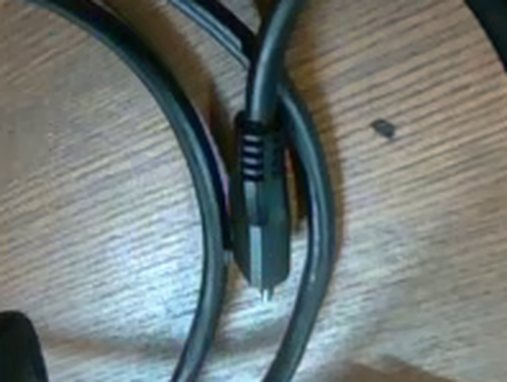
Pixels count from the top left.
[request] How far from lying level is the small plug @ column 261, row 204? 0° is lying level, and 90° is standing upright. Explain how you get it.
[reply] Ends: lower column 261, row 296; upper column 261, row 115
Axis, upper to lower (right, down, forward): (0.02, 0.80, 0.60)
Up: (-0.36, 0.59, -0.72)
Result: 2 degrees.
